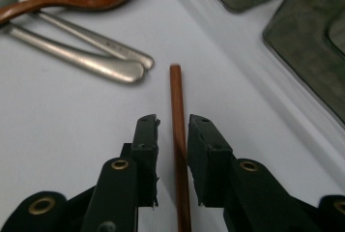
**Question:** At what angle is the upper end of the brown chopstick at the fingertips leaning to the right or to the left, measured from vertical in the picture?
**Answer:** to the left by 4 deg

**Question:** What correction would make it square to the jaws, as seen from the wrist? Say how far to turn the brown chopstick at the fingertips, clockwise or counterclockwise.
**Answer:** turn it clockwise by 1 deg

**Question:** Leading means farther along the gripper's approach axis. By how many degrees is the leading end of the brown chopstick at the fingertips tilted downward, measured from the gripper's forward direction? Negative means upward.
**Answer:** -49

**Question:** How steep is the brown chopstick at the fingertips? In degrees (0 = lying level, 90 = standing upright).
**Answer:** 1 deg

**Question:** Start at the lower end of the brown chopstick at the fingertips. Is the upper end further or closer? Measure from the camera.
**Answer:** further

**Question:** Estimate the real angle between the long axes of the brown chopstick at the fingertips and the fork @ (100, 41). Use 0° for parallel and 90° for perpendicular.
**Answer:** 61 deg

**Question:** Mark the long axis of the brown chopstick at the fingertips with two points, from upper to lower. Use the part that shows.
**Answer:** (174, 64) and (185, 231)

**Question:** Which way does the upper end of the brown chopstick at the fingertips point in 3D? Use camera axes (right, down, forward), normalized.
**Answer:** x=-0.05, y=-0.92, z=0.40

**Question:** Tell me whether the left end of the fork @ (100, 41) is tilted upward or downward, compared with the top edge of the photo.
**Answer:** upward

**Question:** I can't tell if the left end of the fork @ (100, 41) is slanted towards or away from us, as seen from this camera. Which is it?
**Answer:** away from us

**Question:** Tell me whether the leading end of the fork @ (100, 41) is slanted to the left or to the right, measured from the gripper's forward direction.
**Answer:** to the left

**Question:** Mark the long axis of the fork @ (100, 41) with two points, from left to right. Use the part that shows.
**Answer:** (38, 13) and (152, 65)

